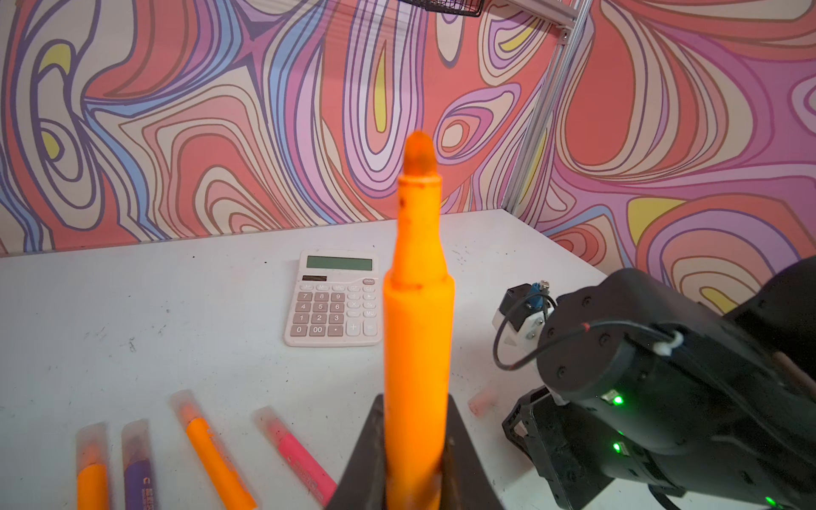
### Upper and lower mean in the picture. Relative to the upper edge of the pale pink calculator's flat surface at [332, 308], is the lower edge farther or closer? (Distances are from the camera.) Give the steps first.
Normal (right, down, forward): (0.18, -0.75, -0.64)
Result: Closer.

